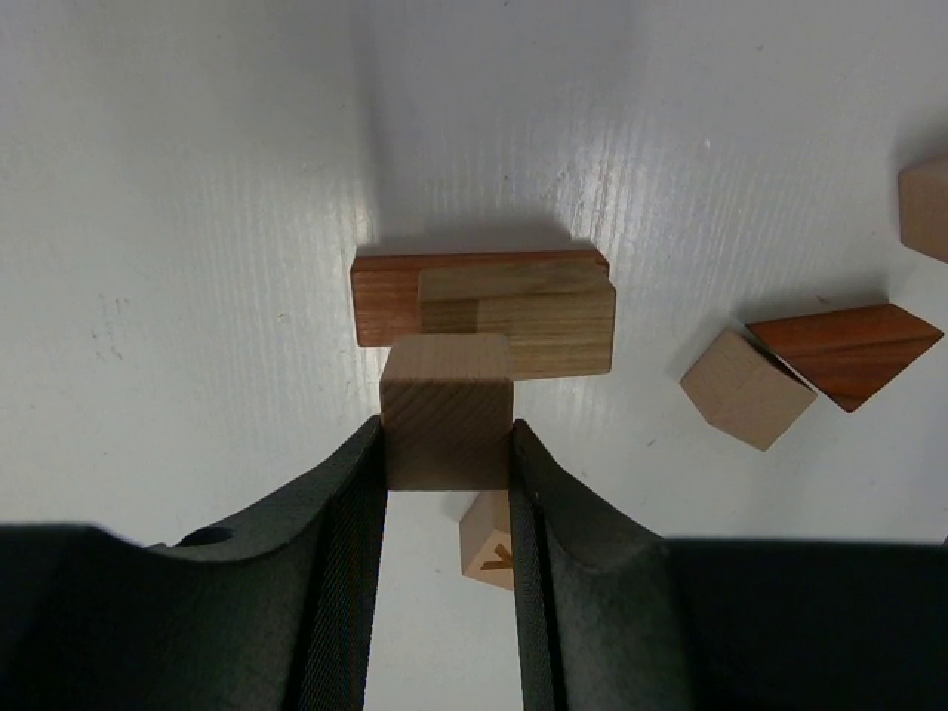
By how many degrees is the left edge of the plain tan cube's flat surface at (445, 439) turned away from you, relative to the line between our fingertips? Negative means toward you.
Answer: 0
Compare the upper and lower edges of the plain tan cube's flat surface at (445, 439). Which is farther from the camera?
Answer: Lower.
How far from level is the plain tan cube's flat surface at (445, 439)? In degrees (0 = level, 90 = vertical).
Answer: 9°.
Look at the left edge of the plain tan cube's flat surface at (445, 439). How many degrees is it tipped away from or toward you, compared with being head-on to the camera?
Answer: 3° away.
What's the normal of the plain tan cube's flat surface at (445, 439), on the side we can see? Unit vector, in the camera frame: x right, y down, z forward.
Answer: x=0.00, y=0.35, z=-0.94
